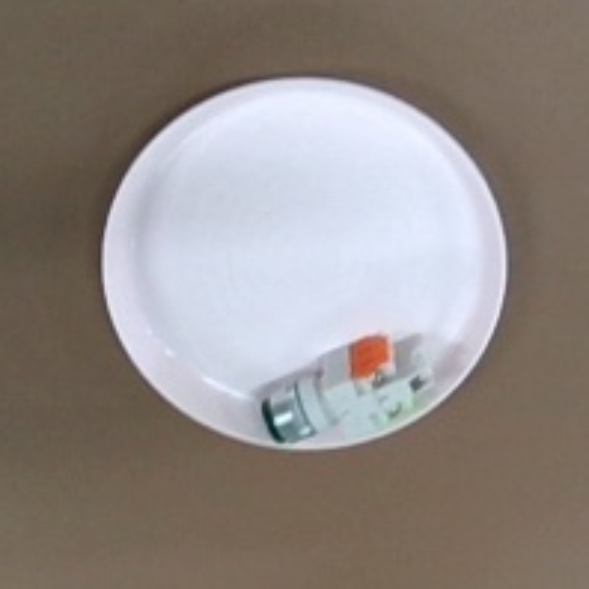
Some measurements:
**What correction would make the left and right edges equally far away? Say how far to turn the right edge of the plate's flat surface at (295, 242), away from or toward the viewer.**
turn it away from the viewer by 2°

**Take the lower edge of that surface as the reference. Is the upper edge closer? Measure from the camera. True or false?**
true

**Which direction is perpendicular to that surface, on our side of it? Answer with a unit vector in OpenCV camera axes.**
x=-0.03, y=0.43, z=-0.90

